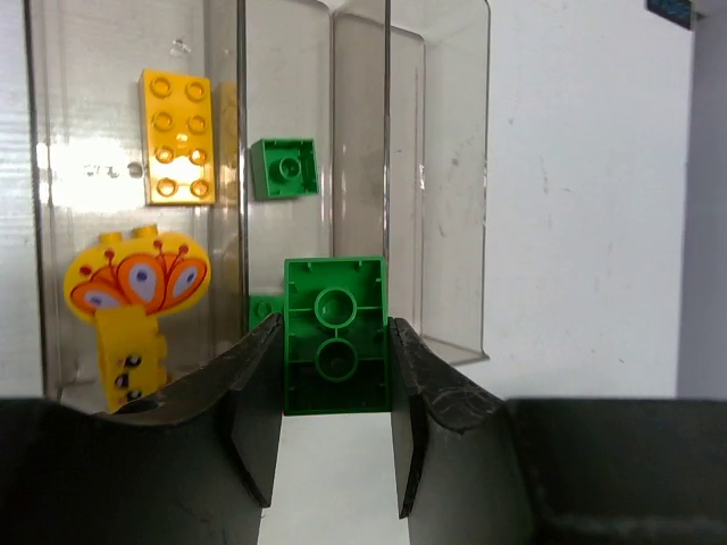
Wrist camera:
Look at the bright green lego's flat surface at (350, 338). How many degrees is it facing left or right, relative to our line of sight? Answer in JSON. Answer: {"direction": "right", "degrees": 3}
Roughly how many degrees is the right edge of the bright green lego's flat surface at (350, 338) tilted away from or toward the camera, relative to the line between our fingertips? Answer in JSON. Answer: {"direction": "away", "degrees": 4}
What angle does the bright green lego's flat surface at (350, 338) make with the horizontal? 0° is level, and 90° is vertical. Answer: 33 degrees
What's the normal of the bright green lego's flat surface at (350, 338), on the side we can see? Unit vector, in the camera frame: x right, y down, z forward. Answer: (0.08, -0.23, -0.97)
